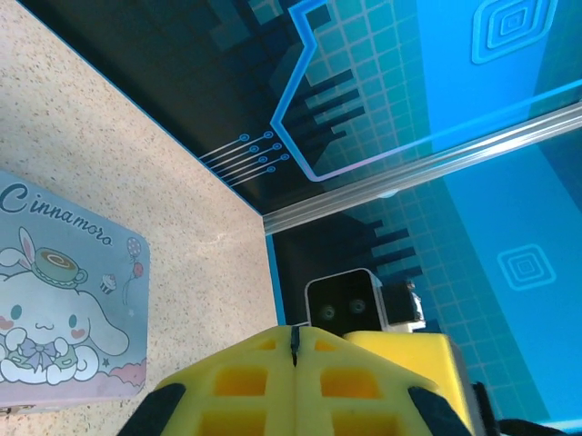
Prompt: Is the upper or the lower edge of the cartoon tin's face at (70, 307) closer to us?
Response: Lower

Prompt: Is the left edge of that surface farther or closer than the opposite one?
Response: Closer

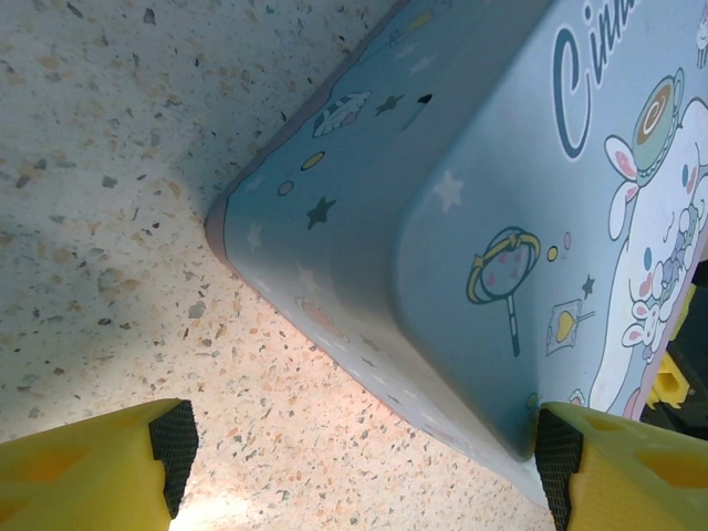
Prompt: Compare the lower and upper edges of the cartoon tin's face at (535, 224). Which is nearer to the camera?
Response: Upper

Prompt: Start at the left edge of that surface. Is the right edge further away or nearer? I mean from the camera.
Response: Further away

